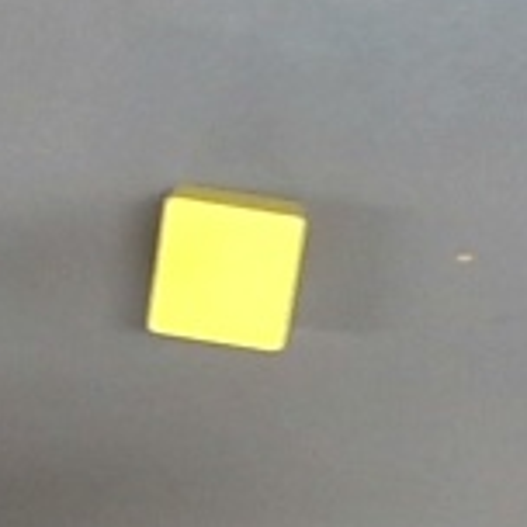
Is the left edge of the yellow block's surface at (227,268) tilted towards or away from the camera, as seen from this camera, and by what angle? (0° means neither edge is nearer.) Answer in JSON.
{"direction": "away", "degrees": 2}
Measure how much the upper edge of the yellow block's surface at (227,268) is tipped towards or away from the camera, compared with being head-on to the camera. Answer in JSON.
{"direction": "towards", "degrees": 11}
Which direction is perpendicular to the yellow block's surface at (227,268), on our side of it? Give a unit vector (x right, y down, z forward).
[-0.02, 0.19, -0.98]
